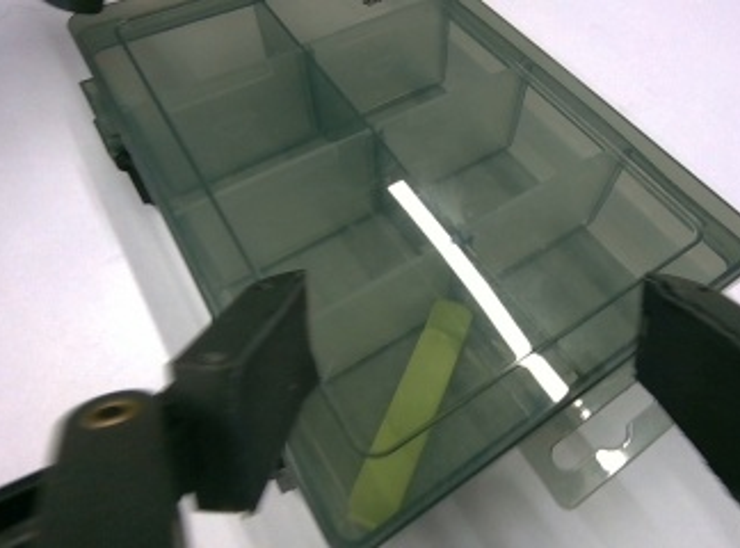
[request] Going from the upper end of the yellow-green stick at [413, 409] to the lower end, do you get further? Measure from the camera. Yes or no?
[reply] no
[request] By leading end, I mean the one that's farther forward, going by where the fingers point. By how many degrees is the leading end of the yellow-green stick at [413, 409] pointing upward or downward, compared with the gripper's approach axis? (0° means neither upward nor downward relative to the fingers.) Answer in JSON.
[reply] {"direction": "up", "degrees": 41}
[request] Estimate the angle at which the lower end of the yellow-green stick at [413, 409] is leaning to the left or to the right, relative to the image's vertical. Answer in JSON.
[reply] {"direction": "left", "degrees": 22}
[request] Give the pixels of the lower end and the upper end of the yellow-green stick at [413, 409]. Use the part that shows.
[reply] [364, 529] and [458, 302]
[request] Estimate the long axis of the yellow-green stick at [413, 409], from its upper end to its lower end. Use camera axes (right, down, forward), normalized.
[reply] [-0.42, 0.80, -0.43]
